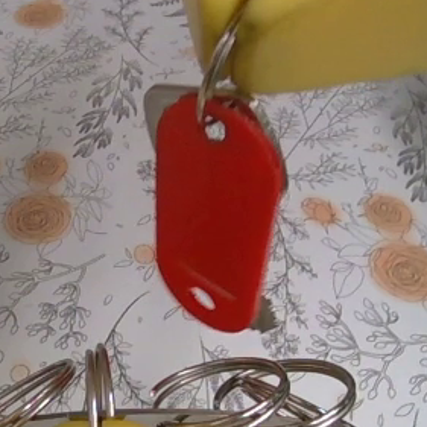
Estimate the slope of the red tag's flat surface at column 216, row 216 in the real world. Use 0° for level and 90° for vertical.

88 deg

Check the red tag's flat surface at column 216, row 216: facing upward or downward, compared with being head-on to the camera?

Down

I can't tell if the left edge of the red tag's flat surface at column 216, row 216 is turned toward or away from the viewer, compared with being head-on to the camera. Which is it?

Away

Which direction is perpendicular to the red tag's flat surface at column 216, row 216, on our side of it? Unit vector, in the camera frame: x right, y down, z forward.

[-0.53, 0.54, -0.65]

